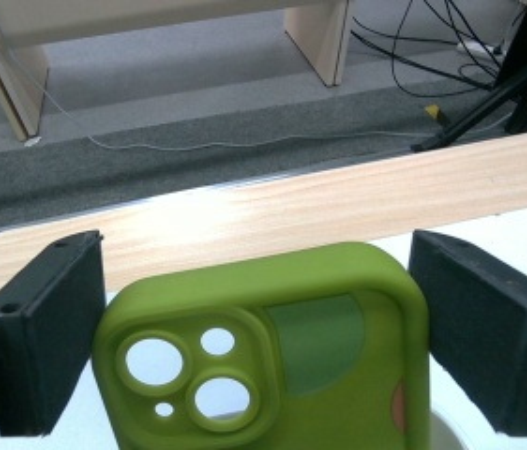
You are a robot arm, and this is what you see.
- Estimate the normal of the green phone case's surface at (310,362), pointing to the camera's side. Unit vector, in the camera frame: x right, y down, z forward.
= [0.08, 0.21, -0.97]
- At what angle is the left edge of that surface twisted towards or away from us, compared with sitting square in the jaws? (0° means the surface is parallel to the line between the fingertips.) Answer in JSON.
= {"direction": "away", "degrees": 1}
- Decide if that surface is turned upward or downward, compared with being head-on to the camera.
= Down
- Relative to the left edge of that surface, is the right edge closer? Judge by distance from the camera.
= No
